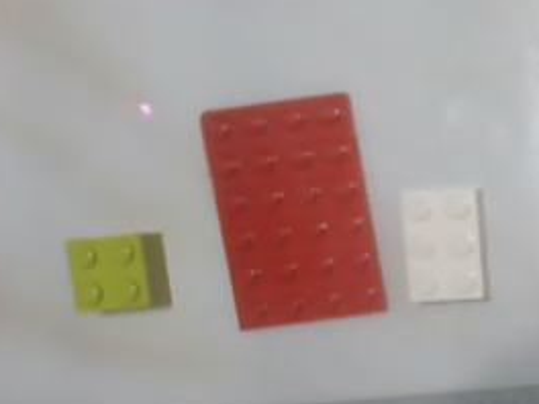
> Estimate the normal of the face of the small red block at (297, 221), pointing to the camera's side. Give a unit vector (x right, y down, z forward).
[-0.36, -0.03, -0.93]
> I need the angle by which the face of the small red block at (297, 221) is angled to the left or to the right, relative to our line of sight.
to the left by 19 degrees
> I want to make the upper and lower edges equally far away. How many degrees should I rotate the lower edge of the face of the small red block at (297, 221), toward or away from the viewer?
turn it away from the viewer by 1 degree
